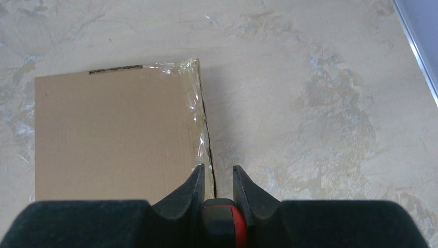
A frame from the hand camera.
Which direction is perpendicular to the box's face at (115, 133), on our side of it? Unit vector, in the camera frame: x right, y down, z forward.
x=-0.06, y=-0.18, z=-0.98
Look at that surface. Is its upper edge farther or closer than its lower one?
Farther.
